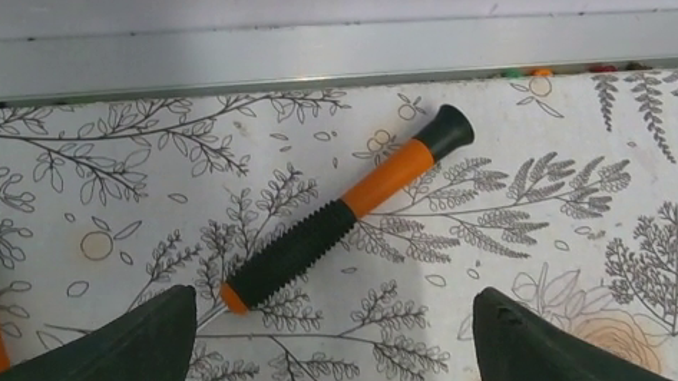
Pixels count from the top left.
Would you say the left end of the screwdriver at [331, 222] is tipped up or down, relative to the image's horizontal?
down

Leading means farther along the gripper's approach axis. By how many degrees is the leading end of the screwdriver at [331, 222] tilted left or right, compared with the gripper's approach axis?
52° right

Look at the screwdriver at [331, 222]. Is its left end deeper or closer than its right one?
closer

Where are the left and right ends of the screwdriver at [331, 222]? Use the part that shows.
[195, 327] and [466, 118]

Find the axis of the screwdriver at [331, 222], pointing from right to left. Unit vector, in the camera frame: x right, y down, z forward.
(-0.77, 0.59, -0.23)

